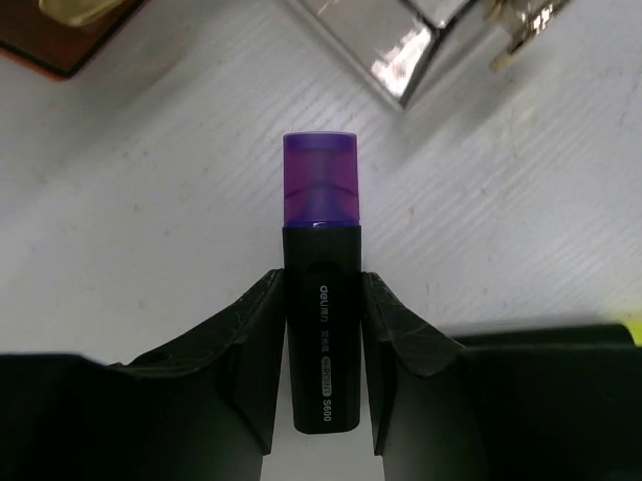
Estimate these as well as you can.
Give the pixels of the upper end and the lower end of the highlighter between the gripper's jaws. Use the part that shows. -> (324, 132) and (321, 433)
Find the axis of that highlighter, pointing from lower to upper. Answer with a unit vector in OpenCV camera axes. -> x=0.01, y=-1.00, z=0.01
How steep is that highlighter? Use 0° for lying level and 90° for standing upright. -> 3 degrees
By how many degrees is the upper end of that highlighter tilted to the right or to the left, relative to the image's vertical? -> 1 degree to the right
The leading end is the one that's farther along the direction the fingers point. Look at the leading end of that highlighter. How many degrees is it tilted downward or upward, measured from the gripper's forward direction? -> 38 degrees upward
